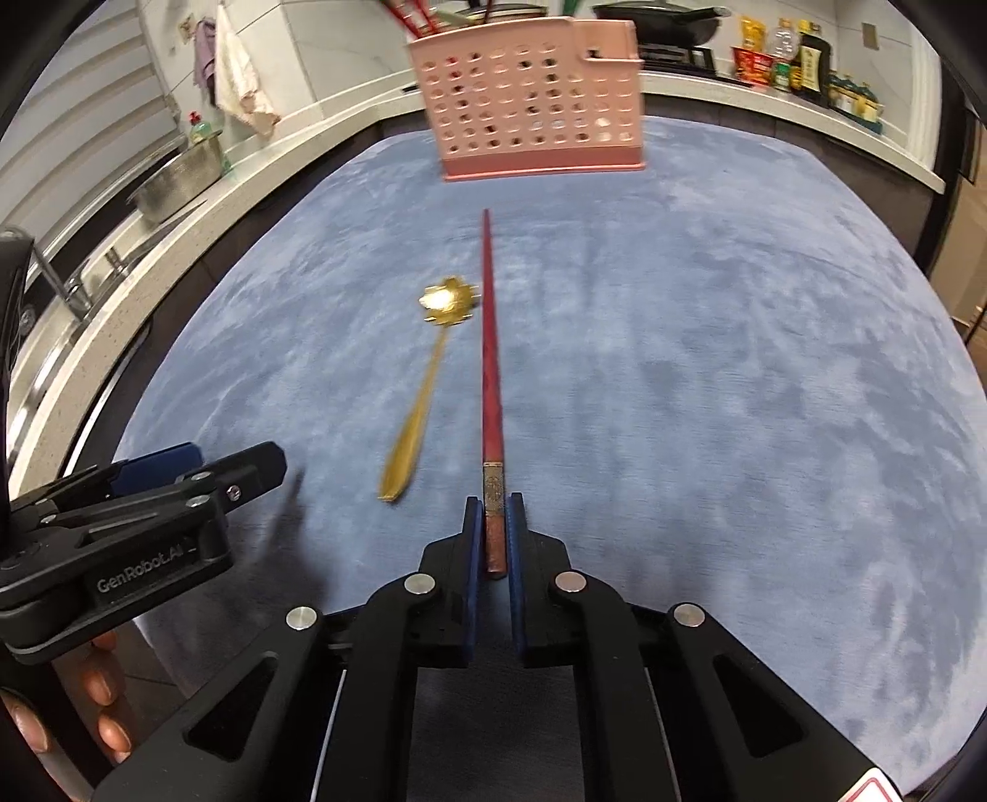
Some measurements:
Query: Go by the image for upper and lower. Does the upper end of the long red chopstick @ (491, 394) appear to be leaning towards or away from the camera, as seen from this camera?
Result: Away from the camera
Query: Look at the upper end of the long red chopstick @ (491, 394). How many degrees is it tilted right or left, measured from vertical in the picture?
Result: 2 degrees left
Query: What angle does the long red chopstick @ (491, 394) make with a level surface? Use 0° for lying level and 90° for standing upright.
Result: 1 degree
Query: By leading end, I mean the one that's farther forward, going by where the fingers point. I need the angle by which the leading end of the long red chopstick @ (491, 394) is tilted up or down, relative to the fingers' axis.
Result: 40 degrees up
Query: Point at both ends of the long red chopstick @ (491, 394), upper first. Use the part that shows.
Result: (486, 210) and (497, 579)
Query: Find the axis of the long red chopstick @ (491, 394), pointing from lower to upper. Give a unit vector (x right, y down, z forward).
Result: [-0.03, -0.80, 0.60]
